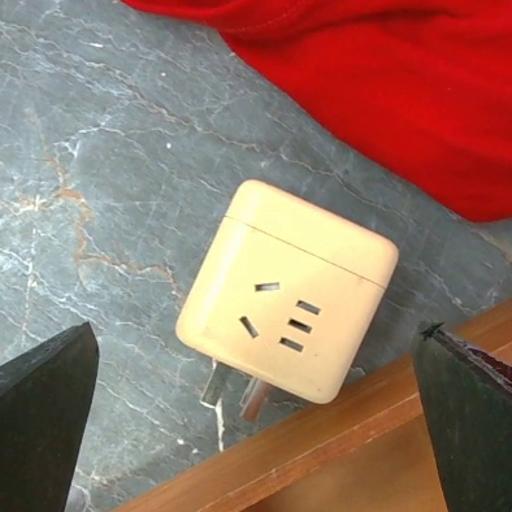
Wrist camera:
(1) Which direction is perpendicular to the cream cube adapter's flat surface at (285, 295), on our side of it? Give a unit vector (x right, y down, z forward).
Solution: [0.00, -0.01, -1.00]
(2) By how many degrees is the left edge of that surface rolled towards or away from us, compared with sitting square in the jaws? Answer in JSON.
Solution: {"direction": "none", "degrees": 0}
